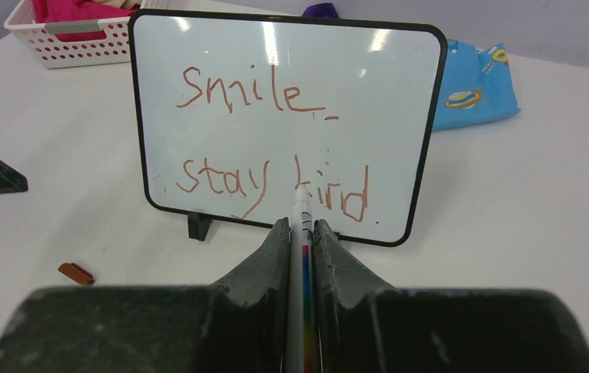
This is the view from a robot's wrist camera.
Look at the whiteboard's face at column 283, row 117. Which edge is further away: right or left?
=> left
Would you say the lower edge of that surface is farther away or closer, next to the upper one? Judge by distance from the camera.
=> farther away
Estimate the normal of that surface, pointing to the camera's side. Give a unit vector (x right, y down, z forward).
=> x=-0.22, y=0.34, z=-0.92
